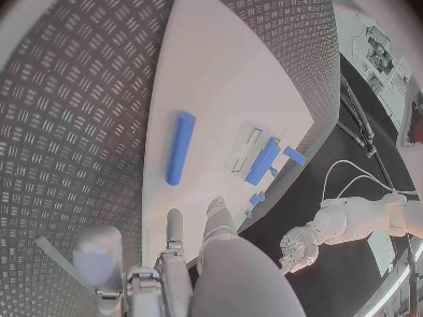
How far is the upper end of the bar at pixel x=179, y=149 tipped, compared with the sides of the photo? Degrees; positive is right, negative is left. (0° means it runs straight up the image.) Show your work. Ends: upper x=187, y=112; lower x=172, y=185
Result: 12
